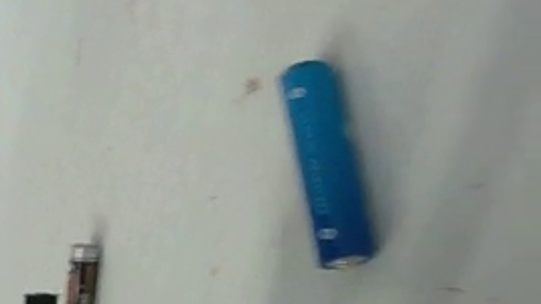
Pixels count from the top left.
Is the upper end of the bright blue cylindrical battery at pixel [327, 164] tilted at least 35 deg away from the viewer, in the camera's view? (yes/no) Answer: No
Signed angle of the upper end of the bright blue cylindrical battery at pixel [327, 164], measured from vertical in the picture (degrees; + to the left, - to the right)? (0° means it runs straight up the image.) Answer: 12
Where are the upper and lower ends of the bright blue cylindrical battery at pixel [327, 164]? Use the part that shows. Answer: [304, 61] and [349, 266]
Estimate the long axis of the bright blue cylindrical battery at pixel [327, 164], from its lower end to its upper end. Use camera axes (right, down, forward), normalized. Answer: [-0.20, -0.91, 0.37]
